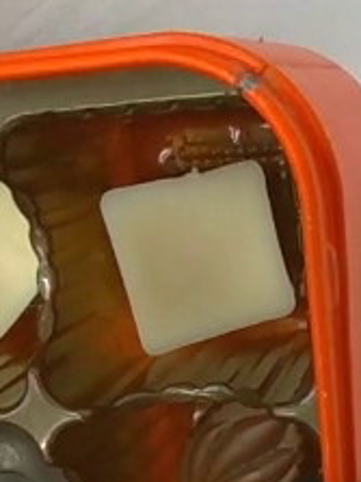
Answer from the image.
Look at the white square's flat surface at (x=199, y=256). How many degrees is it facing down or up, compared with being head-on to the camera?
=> down by 7°
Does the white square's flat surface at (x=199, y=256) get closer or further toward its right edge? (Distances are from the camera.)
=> closer
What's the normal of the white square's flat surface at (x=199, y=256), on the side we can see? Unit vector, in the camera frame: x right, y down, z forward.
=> x=-0.17, y=0.10, z=-0.98
